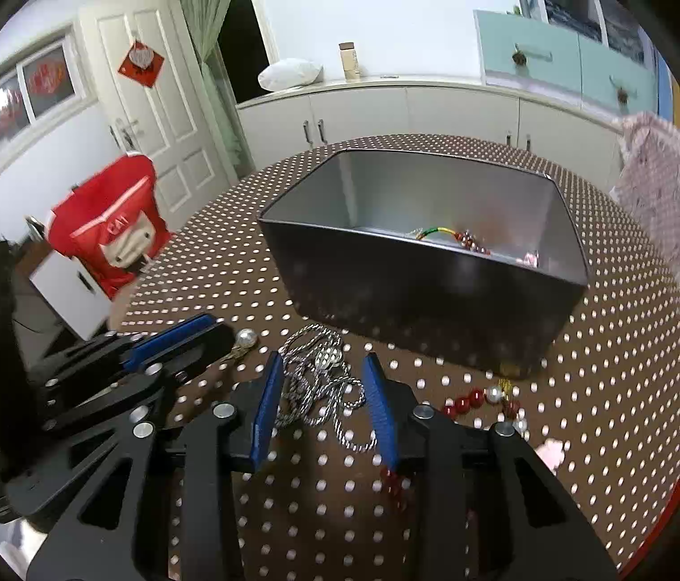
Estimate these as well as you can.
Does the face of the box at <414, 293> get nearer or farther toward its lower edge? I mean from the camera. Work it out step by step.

Normal (right, down, forward): [-0.44, 0.69, -0.57]
Result: Farther

